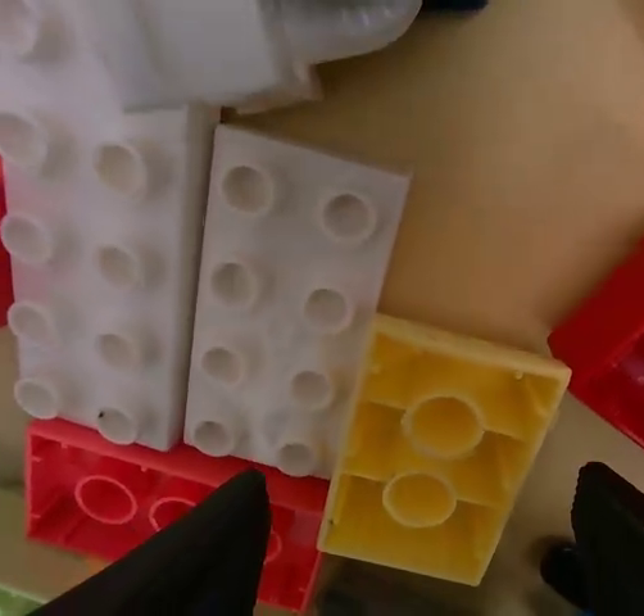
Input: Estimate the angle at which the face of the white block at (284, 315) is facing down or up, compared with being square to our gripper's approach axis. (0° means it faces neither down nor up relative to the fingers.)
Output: up by 4 deg
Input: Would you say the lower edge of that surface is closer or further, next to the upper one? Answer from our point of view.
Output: further
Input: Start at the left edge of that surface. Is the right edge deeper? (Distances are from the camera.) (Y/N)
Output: N
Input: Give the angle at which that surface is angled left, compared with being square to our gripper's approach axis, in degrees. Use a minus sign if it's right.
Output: 3
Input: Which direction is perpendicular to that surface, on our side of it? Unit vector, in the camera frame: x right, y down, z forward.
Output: (-0.23, 0.36, -0.90)
